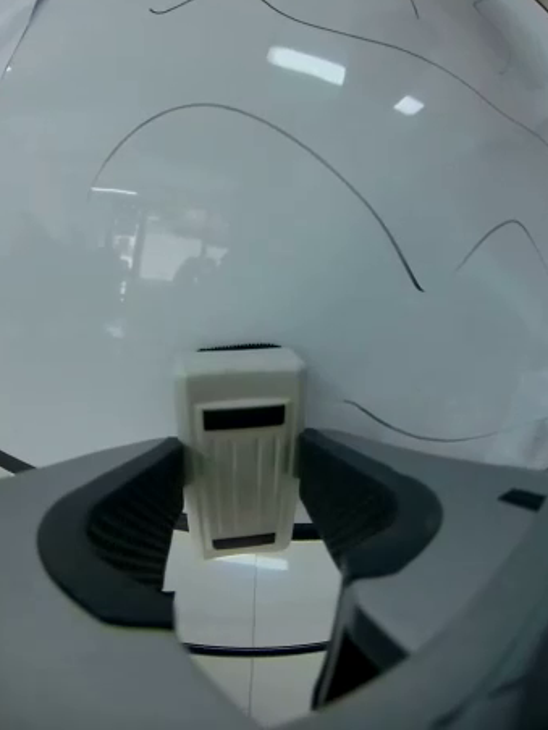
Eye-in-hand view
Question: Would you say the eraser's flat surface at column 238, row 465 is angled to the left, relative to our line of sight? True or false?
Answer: false

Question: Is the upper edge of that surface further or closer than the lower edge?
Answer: closer

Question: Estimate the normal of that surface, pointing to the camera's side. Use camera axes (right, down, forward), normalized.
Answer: (0.25, 0.27, -0.93)

